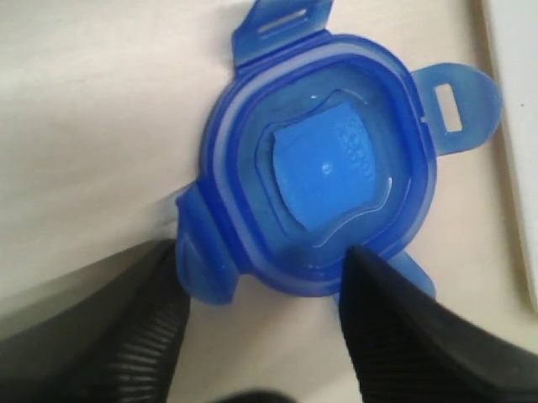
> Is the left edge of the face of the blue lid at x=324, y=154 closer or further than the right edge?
closer
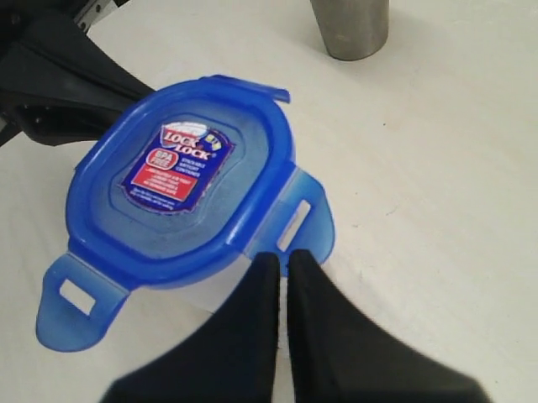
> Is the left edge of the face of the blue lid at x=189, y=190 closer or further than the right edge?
further
